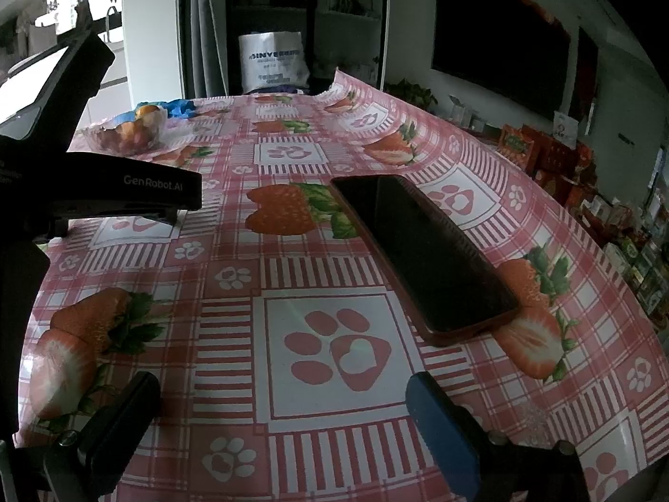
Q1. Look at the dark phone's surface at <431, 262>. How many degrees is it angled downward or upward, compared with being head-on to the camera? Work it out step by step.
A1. Normal (right, down, forward): [0.07, -0.77, -0.64]
Result: 51° upward

